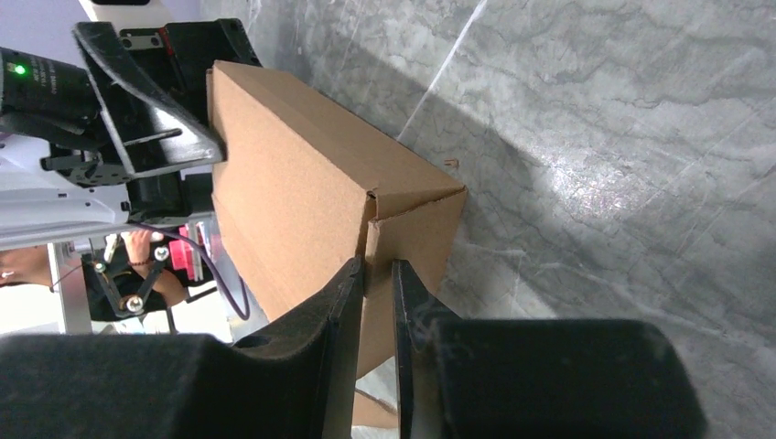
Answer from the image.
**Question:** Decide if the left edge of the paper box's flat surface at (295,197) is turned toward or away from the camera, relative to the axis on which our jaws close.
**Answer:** Away from the camera.

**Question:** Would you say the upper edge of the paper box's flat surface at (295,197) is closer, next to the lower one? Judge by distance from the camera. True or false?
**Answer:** True.

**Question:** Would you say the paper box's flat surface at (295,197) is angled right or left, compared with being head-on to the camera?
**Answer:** Left.

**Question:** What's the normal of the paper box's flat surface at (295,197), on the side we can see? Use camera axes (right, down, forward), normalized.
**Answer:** (-0.79, 0.18, -0.59)

